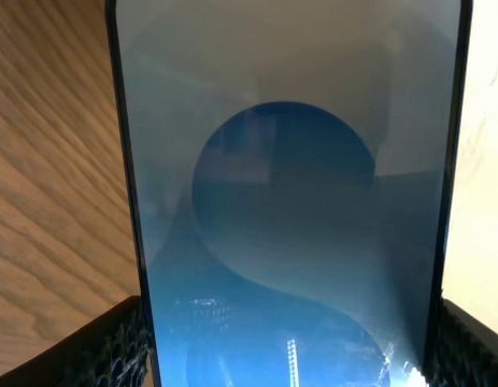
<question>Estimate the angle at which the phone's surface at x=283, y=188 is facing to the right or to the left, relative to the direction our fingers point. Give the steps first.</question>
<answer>Normal (right, down, forward): [-0.12, 0.23, -0.97]
Fingers: [0.12, -0.44, 0.89]
Result: 0°</answer>
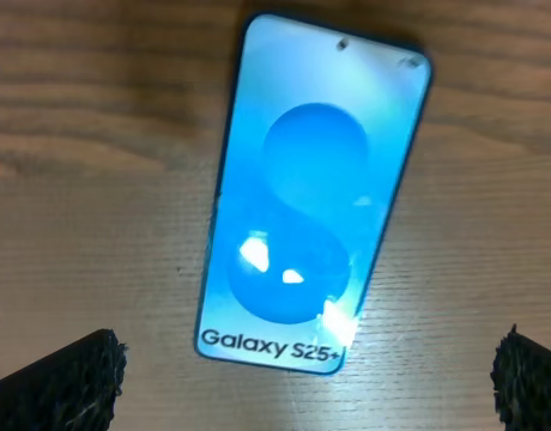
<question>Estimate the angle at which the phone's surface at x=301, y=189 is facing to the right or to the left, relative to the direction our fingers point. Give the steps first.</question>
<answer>Normal (right, down, forward): [-0.02, 0.35, -0.94]
Fingers: [0.09, -0.44, 0.89]
Result: 4° right</answer>
